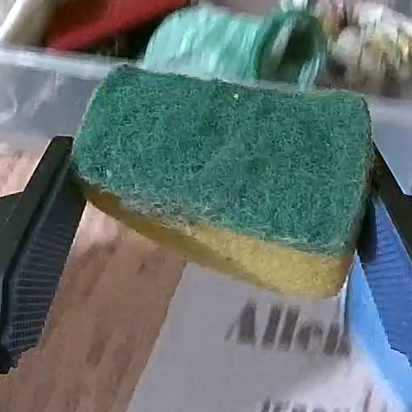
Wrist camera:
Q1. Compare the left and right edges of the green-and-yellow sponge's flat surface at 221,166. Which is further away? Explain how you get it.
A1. Normal (right, down, forward): (-0.18, -0.39, -0.90)
Result: the left edge

